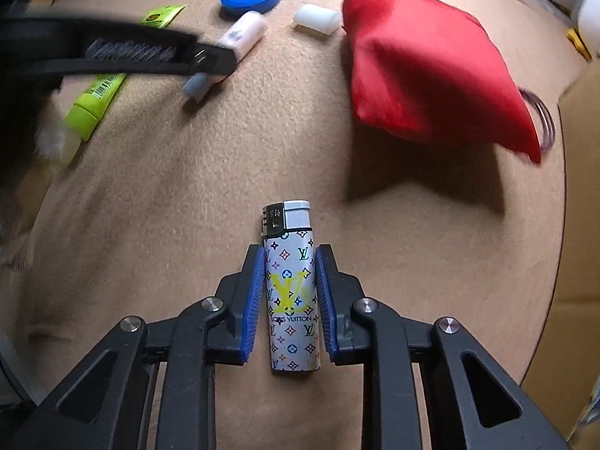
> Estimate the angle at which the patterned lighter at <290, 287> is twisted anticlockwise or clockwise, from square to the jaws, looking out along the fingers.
3 degrees anticlockwise
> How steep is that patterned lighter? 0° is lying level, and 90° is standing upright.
7 degrees
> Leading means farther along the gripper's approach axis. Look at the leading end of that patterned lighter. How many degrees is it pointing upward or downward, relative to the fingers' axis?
66 degrees upward
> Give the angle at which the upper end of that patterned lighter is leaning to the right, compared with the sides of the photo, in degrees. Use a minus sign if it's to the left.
-3
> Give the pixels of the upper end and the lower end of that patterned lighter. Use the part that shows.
<286, 200> and <294, 372>
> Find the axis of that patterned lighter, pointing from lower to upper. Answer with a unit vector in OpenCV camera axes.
[-0.05, -1.00, 0.00]
